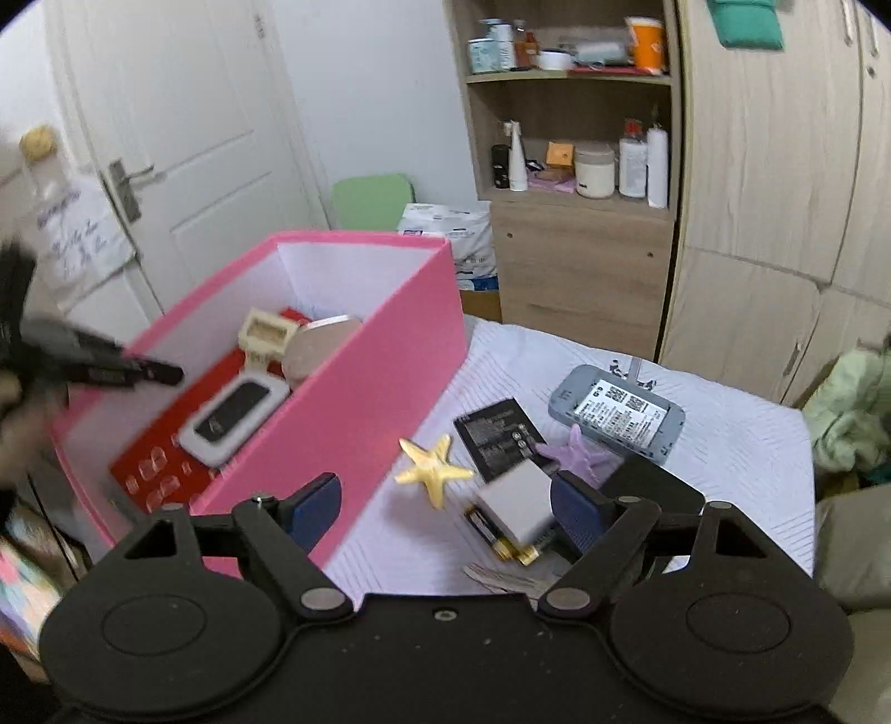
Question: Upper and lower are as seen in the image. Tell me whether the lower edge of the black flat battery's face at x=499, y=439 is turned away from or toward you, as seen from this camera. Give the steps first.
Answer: Normal (right, down, forward): (-0.12, -0.76, -0.64)
Result: toward

